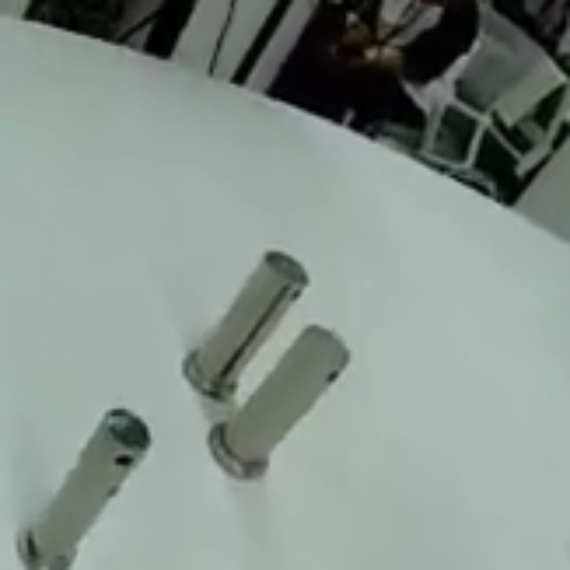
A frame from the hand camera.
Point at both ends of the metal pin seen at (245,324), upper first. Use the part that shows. (295,260) and (195,389)
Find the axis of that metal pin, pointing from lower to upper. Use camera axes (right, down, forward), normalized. x=0.55, y=-0.70, z=-0.45
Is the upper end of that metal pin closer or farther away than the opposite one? Closer
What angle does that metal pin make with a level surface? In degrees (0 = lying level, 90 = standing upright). 88 degrees
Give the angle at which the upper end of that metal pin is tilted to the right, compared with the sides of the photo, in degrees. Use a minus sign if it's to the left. 38
